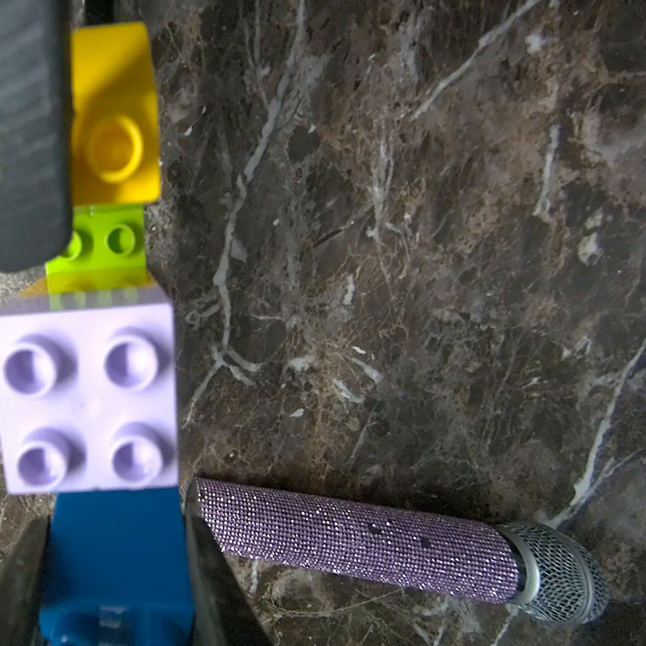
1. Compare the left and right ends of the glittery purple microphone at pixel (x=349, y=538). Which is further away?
right
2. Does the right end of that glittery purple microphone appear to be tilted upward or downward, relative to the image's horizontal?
down
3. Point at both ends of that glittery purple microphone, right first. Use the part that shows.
(x=606, y=584) and (x=188, y=509)
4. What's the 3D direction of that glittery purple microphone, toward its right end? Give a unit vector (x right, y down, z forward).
[0.89, 0.14, 0.44]
